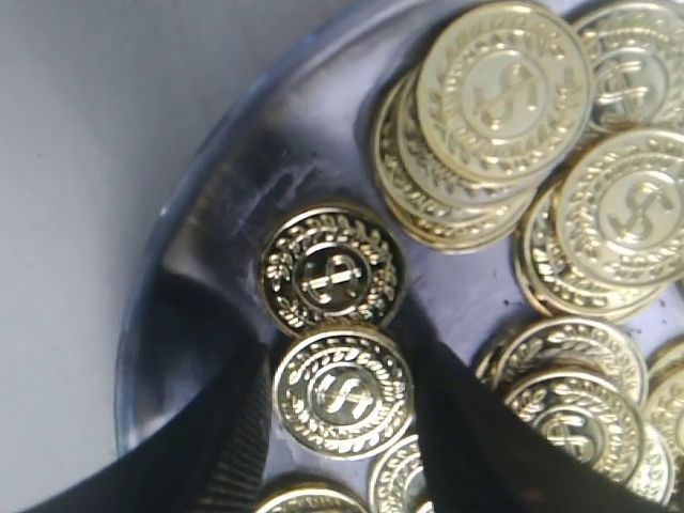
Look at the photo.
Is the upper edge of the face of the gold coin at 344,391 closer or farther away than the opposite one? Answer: closer
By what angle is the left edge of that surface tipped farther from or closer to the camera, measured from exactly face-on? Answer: closer to the camera by 2°
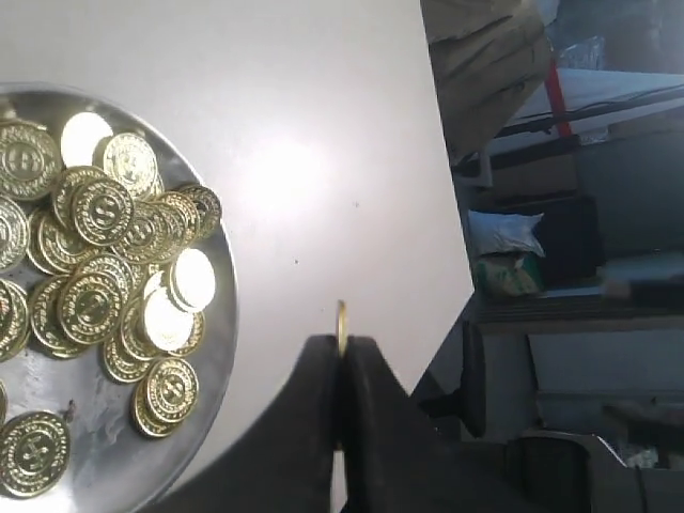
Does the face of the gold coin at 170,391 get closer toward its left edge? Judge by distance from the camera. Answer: yes
